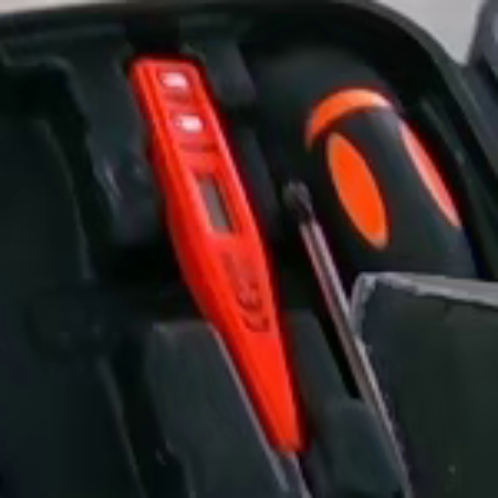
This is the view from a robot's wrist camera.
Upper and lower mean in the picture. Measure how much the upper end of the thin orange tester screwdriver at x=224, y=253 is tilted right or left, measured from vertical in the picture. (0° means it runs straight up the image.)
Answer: 19° left
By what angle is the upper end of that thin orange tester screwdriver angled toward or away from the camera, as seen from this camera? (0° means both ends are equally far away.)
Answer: 33° away
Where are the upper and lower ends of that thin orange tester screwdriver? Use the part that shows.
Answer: x=155, y=52 and x=293, y=457
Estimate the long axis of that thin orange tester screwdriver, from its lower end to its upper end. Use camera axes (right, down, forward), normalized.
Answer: (-0.28, -0.80, 0.53)
